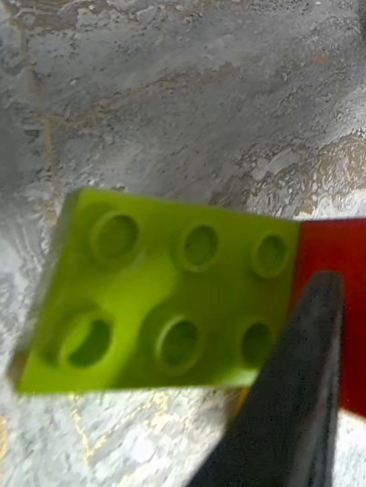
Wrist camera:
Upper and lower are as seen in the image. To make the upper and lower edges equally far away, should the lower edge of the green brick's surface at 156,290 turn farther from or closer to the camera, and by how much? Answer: Turn it closer to the camera by 7 degrees.
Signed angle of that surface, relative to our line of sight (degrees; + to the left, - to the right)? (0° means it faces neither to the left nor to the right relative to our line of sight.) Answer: -11
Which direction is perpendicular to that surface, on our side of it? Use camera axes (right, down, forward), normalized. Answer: (0.22, 0.05, -0.97)
